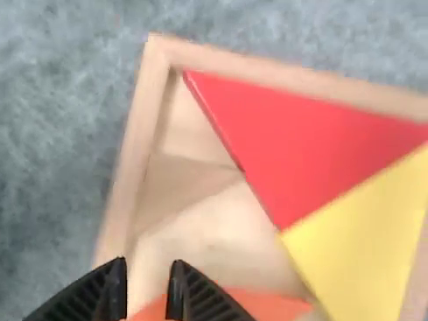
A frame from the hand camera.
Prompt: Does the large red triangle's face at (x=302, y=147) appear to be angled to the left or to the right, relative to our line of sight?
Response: To the right

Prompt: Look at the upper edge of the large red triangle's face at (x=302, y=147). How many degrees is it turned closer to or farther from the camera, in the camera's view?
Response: Farther from the camera by 8 degrees

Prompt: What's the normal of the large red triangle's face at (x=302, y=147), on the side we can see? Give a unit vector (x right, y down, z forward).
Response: x=0.19, y=-0.10, z=-0.98

